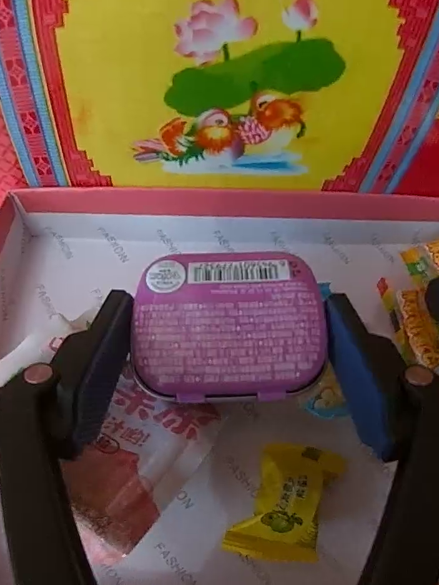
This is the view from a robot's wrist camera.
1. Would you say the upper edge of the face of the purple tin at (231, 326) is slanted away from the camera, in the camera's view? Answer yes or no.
Yes.
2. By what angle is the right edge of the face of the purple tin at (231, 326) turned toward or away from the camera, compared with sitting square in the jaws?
3 degrees toward.
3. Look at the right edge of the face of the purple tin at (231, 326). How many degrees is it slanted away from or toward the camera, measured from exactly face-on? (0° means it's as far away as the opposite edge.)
1 degree toward.
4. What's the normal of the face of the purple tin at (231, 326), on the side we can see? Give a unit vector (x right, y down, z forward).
x=-0.05, y=-0.38, z=-0.92
